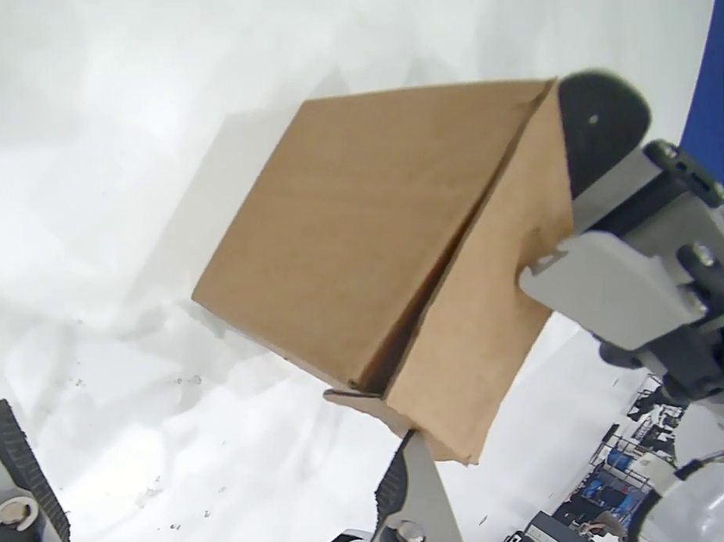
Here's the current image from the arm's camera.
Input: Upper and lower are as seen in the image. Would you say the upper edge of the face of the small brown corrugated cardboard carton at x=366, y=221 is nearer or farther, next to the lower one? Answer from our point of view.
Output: farther
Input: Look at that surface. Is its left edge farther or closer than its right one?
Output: farther
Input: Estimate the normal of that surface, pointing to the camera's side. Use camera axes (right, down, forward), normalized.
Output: x=-0.39, y=-0.50, z=-0.77
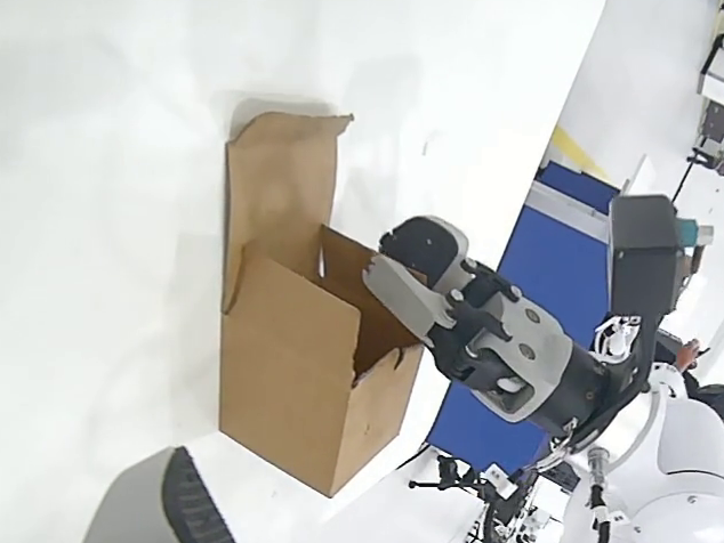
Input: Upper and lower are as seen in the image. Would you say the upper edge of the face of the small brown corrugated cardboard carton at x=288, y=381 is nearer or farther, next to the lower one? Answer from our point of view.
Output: nearer
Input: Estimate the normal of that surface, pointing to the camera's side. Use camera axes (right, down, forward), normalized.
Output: x=-0.45, y=0.23, z=-0.86
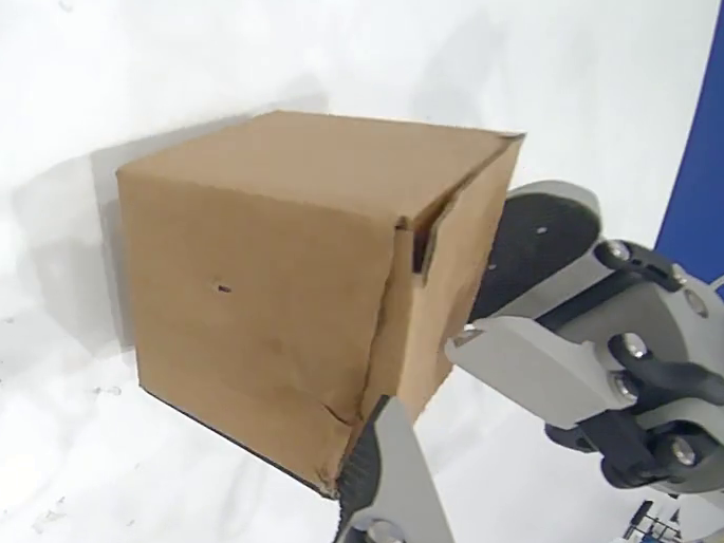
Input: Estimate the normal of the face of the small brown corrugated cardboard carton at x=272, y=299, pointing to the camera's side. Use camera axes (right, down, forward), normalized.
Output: x=-0.36, y=0.35, z=-0.86
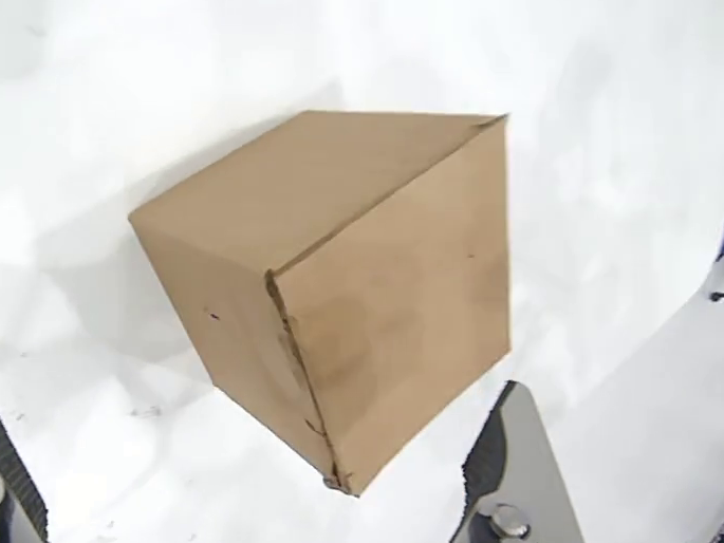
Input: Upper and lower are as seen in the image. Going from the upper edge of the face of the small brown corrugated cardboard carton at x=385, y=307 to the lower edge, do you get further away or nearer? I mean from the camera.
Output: further away
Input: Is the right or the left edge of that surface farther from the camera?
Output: right
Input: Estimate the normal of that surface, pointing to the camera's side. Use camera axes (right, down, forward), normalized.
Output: x=0.70, y=0.24, z=-0.67
